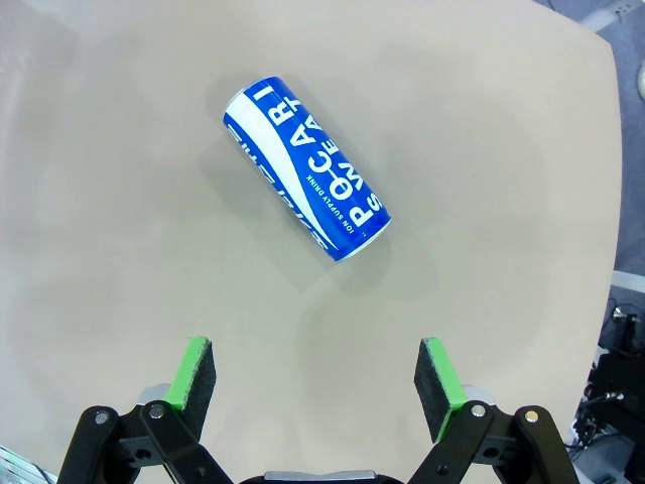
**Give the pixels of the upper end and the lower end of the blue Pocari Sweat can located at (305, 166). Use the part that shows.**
(243, 88) and (366, 245)

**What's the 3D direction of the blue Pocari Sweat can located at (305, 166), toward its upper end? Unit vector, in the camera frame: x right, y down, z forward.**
x=-0.61, y=-0.79, z=-0.07

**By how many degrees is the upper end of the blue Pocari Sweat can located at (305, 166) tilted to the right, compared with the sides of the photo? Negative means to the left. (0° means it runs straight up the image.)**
-38

